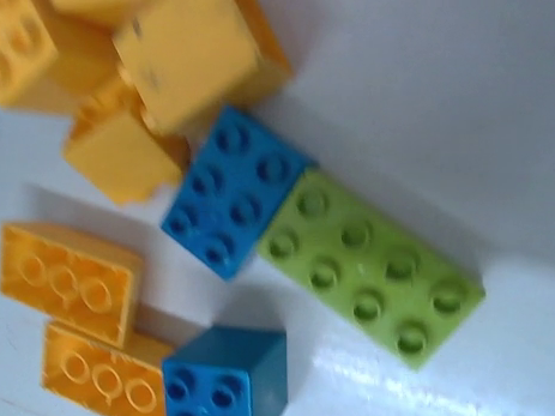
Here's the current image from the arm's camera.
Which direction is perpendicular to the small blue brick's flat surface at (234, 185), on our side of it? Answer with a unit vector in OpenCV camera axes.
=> (-0.28, 0.07, -0.96)
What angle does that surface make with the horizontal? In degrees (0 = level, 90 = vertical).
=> 2 degrees
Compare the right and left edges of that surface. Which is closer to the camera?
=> right
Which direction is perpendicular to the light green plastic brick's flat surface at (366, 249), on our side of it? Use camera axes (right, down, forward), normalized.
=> (-0.31, 0.05, -0.95)
